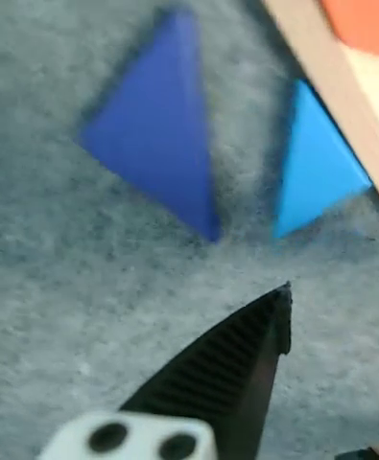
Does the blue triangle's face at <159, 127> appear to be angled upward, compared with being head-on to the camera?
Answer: No
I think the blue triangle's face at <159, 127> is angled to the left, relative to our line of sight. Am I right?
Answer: Yes
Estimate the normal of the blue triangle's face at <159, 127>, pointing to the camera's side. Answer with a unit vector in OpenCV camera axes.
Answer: [-0.24, 0.52, -0.82]
